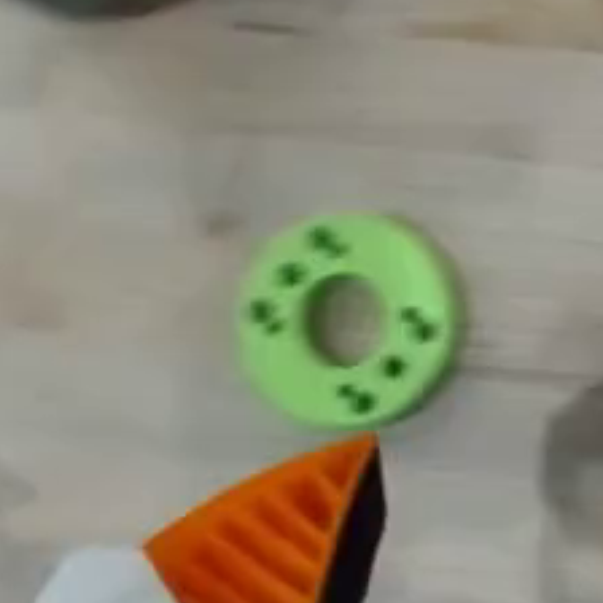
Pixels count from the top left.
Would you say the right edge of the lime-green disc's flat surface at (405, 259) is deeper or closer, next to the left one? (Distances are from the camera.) closer
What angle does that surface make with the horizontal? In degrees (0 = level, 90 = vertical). 1°
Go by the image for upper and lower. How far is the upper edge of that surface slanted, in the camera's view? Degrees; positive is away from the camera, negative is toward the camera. 6
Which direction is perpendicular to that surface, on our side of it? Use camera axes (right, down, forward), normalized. x=-0.38, y=-0.06, z=-0.92
